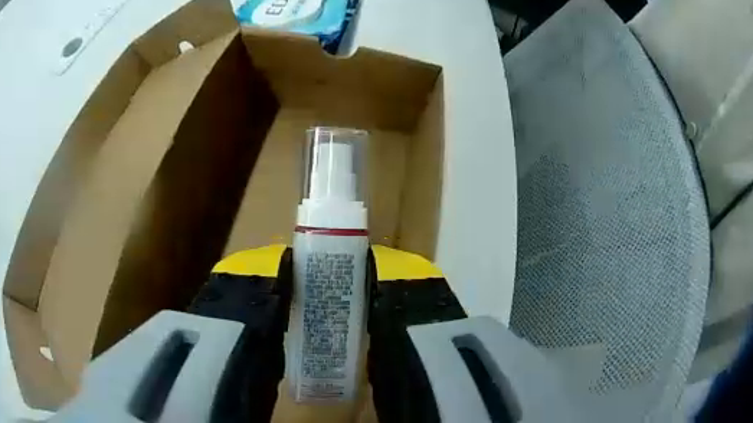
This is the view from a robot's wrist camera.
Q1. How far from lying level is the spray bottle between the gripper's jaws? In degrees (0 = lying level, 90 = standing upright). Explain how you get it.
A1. Ends: lower (320, 403); upper (338, 128)
Axis, upper to lower (right, down, forward): (-0.03, 1.00, -0.04)
Up: (0.19, -0.27, -0.94)
Result: 14°

